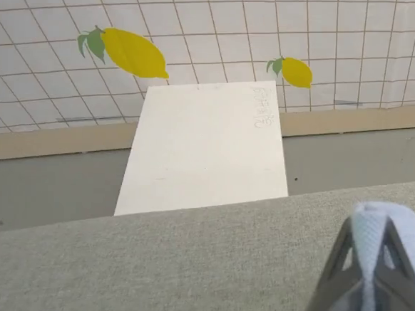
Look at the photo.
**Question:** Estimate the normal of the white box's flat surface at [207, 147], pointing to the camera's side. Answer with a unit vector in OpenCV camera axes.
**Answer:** [-0.23, -0.71, -0.67]

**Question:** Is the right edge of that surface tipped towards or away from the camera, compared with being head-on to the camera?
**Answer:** towards the camera

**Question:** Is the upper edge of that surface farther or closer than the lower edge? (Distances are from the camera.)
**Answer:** farther

